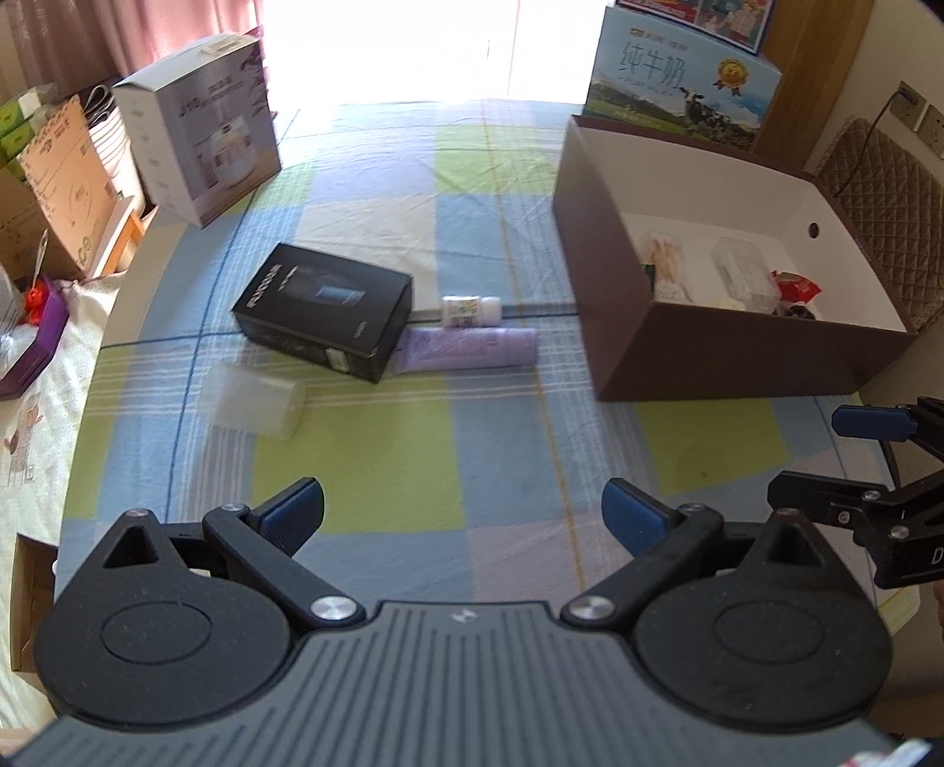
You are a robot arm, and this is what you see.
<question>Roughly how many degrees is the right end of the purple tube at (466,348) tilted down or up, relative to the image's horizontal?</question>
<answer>1° up.</answer>
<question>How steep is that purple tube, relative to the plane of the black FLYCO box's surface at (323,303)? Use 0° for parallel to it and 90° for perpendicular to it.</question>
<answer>13°.</answer>
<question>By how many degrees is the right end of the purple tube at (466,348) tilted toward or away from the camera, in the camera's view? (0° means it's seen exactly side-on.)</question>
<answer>10° toward.</answer>
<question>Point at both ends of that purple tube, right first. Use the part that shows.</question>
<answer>(537,347) and (395,350)</answer>
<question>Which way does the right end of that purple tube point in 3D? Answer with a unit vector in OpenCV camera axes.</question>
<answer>x=0.99, y=-0.01, z=-0.16</answer>
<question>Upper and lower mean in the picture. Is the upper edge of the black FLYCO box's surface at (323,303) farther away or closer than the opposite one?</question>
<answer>Farther away.</answer>
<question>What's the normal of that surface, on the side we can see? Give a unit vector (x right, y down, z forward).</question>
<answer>x=0.08, y=-0.45, z=-0.89</answer>
